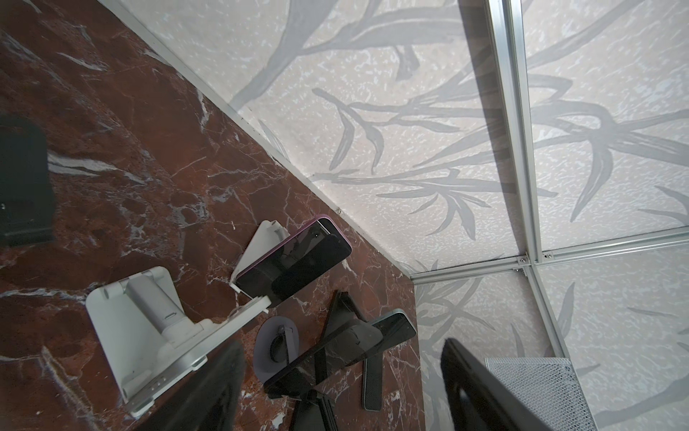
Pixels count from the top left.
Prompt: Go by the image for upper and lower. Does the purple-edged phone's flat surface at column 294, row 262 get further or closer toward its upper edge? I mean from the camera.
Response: closer

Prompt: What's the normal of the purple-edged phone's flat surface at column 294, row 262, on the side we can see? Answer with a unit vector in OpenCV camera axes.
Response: (0.20, 0.50, -0.84)

